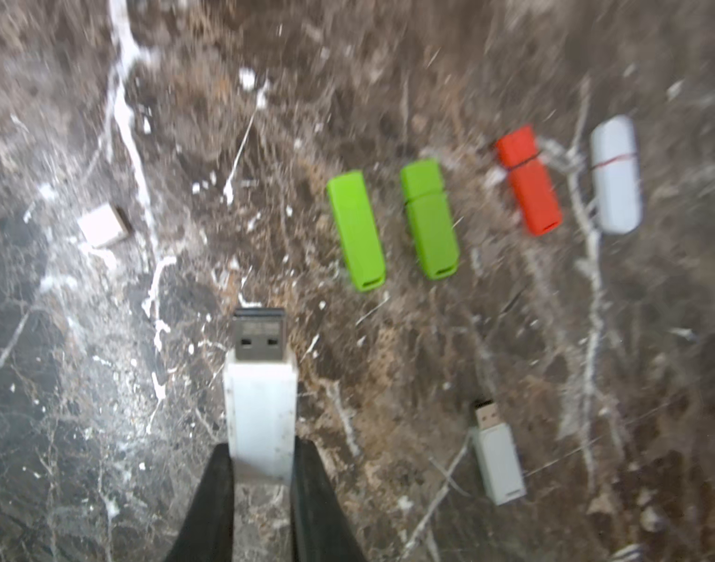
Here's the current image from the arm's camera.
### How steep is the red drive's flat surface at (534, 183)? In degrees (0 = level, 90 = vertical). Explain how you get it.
Normal (right, down, forward): (0.31, 0.06, -0.95)
Up: (0.35, 0.05, -0.93)
Result: 3 degrees

